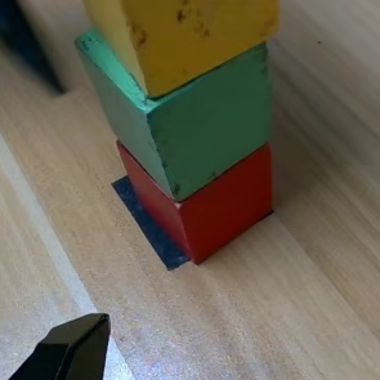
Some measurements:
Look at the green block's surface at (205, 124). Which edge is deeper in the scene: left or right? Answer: right
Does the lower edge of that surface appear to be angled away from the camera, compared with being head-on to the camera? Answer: yes
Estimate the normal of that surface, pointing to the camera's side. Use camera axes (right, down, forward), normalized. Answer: x=0.55, y=0.58, z=-0.60
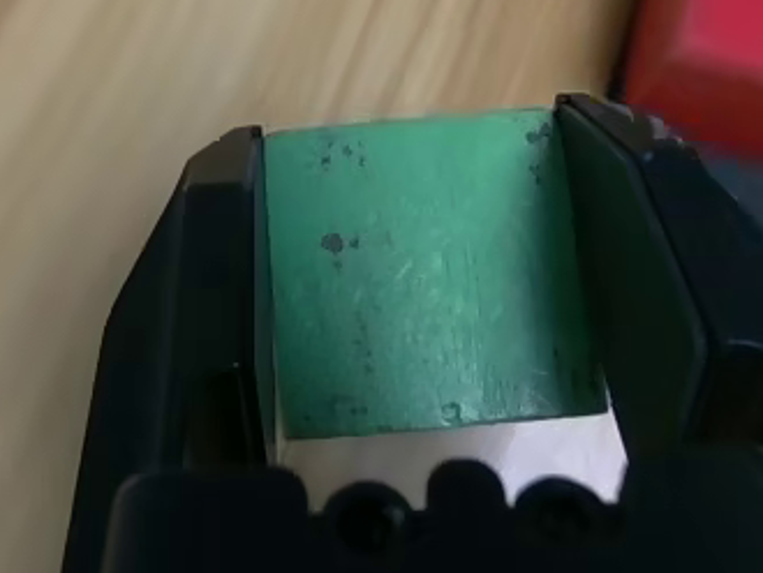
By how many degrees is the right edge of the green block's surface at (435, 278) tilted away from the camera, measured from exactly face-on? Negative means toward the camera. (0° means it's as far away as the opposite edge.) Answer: 7
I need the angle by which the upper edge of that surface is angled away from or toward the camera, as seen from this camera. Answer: away by 7°
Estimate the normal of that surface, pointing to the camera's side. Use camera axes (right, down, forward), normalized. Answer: x=0.06, y=-0.11, z=-0.99
